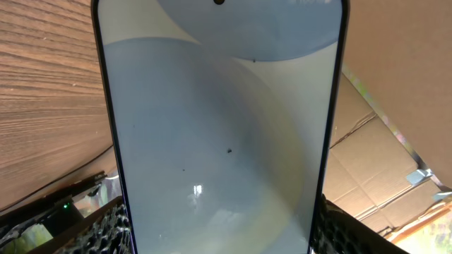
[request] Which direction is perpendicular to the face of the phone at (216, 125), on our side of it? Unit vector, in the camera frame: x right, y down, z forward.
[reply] x=0.00, y=0.30, z=-0.96
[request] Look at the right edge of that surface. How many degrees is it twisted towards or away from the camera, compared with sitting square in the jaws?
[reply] 0°
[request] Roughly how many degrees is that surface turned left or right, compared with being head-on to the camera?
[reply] left by 2°
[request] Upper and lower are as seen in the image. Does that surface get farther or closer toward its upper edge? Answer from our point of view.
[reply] closer
